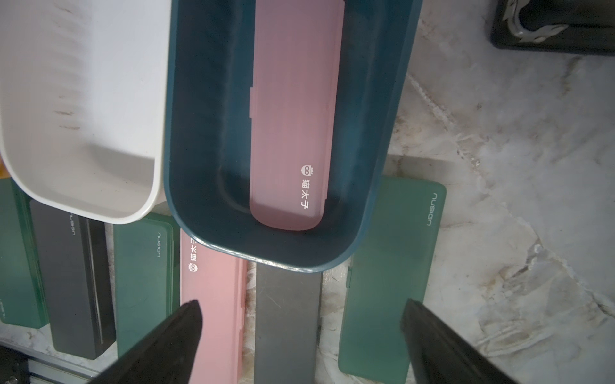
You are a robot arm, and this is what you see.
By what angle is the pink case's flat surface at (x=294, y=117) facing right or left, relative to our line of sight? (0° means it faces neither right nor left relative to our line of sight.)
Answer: Left by 11 degrees
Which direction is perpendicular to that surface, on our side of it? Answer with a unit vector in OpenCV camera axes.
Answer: (-0.13, 0.17, -0.98)
